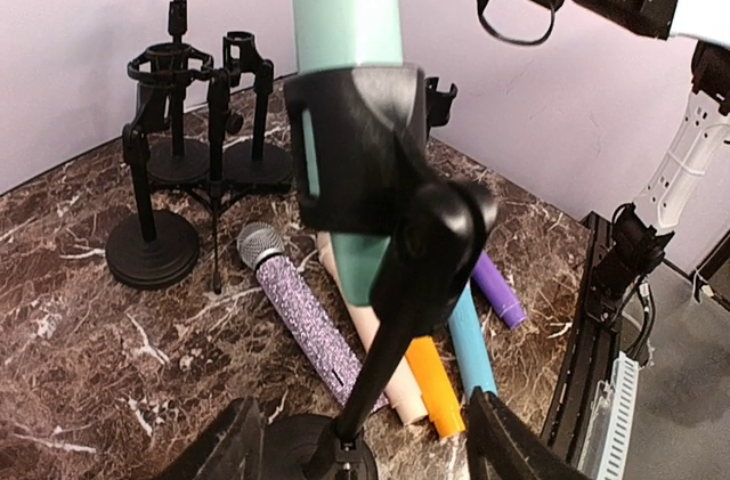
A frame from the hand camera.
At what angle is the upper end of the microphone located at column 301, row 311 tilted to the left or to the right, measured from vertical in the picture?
33° to the left.
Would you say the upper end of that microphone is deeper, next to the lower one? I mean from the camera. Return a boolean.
True
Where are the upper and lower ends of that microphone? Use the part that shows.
column 247, row 225 and column 358, row 395
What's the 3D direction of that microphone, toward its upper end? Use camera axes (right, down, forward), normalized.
x=-0.57, y=-0.71, z=0.42
